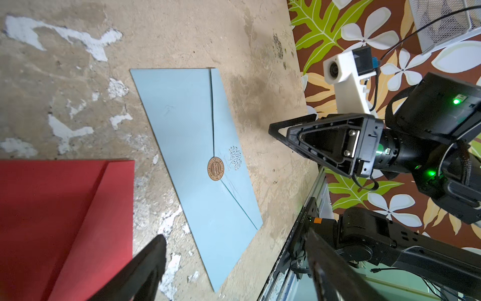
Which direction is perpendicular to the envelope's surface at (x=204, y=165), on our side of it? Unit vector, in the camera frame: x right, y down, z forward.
[0.79, -0.10, -0.61]

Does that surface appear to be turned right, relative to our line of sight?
Yep.

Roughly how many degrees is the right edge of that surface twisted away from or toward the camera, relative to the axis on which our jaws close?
Away by 51 deg.

